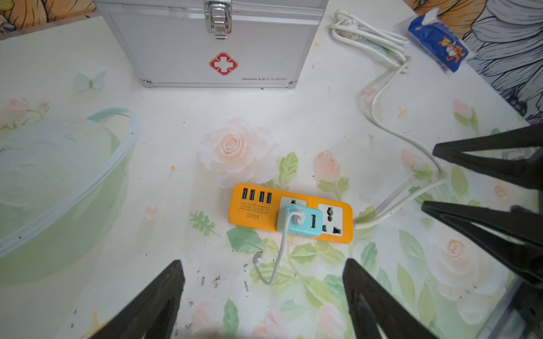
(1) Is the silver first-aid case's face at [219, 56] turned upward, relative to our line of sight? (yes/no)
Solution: No
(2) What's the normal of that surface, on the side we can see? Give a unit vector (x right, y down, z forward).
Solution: x=0.12, y=0.95, z=-0.28
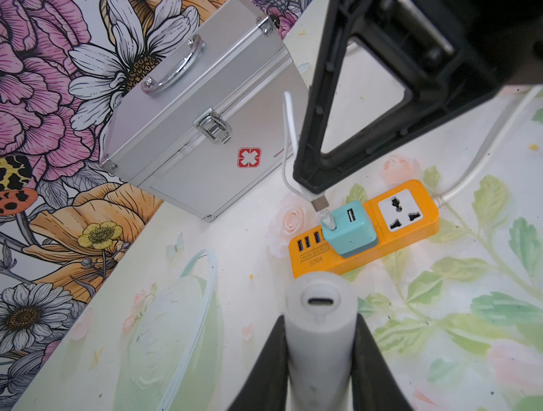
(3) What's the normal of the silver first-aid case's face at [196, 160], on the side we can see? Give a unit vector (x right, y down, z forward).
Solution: x=0.29, y=0.68, z=-0.67
